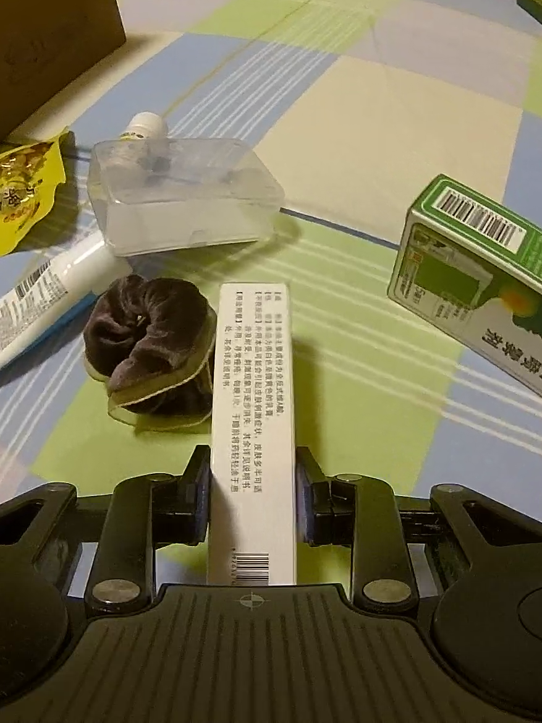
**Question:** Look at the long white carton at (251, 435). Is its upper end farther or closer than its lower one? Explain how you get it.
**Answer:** Ends: upper (253, 283); lower (249, 585)
Axis, lower to upper (right, down, forward): [-0.01, -0.90, 0.43]
Result: farther

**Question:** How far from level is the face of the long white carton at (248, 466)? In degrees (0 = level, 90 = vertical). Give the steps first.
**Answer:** Normal (right, down, forward): [0.02, -0.43, -0.90]
Up: [-0.06, -0.40, -0.91]
Result: 5°

